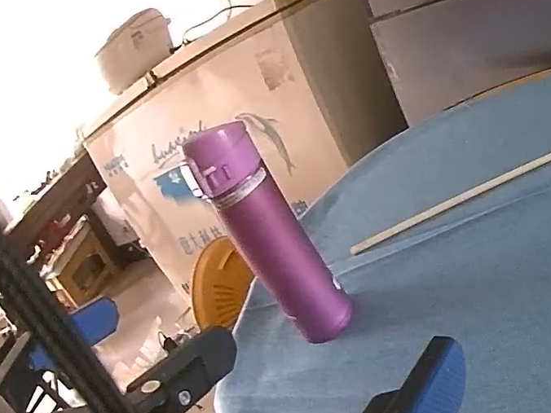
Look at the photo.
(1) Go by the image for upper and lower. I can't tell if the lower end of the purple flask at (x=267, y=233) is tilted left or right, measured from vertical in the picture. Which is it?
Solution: right
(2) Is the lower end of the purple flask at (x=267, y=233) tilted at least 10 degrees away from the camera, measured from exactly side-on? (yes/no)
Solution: yes
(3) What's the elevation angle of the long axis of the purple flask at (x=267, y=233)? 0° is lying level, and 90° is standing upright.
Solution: 90 degrees
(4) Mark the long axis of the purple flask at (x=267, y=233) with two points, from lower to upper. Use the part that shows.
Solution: (x=340, y=334) and (x=205, y=127)
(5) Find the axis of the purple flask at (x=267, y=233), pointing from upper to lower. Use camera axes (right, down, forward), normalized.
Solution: [0.52, 0.78, 0.34]
